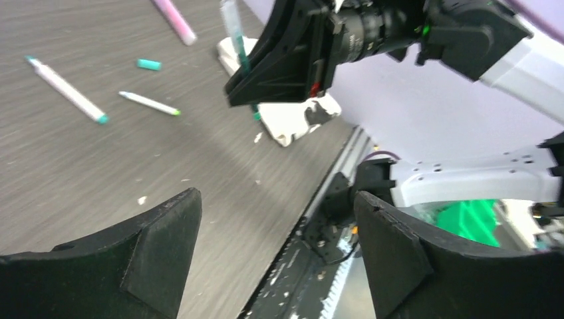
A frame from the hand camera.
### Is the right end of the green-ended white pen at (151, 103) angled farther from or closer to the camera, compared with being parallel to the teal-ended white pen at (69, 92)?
farther

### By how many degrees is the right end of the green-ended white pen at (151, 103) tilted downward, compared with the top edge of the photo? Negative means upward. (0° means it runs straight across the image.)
20

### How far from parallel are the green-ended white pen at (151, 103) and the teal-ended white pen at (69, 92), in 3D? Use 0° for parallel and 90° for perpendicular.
29°

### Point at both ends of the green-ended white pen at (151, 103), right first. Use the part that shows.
(180, 114) and (119, 92)

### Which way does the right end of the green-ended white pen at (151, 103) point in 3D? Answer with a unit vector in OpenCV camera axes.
(0.82, 0.28, 0.50)

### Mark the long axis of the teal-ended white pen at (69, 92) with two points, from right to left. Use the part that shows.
(106, 123) and (25, 56)

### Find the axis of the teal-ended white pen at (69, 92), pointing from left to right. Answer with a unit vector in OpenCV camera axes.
(0.72, 0.67, 0.19)

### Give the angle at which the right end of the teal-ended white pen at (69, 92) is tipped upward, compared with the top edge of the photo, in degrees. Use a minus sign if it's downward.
-40

